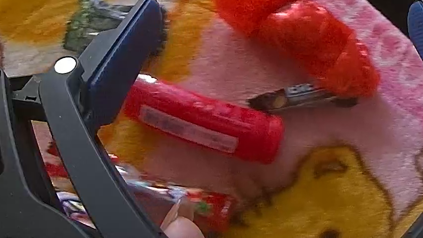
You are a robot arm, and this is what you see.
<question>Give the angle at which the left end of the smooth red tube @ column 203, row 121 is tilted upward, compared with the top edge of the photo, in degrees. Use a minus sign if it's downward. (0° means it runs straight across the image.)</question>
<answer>17</answer>
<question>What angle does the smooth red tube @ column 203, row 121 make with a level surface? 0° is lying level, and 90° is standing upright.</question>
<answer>1°</answer>
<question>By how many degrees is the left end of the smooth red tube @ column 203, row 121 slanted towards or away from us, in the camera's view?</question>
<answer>2° away</answer>
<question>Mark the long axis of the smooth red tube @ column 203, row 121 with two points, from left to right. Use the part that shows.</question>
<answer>column 126, row 92 and column 282, row 141</answer>
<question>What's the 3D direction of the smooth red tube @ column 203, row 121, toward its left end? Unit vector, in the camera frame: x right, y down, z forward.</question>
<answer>x=-0.96, y=-0.28, z=0.01</answer>
